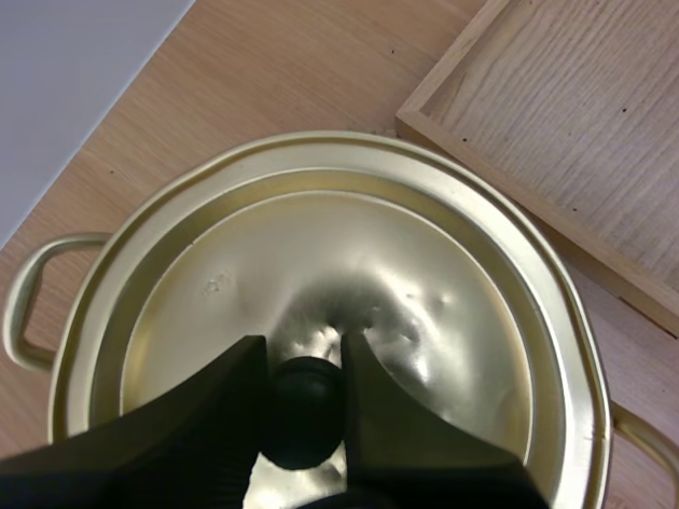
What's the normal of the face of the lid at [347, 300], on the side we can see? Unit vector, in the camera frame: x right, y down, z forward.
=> x=-0.14, y=-0.08, z=-0.99
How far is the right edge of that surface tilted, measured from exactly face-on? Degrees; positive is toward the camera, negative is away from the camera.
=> 7
